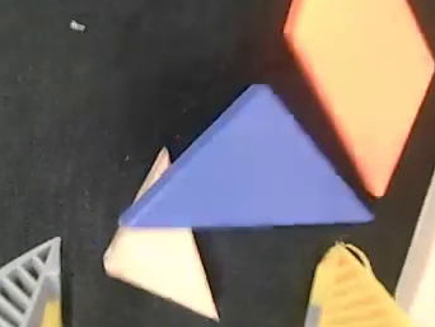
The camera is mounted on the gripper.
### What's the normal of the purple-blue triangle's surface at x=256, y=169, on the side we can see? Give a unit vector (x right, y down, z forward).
x=0.26, y=0.25, z=-0.93

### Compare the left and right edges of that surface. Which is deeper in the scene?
The right edge.

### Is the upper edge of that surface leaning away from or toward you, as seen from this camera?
Toward.

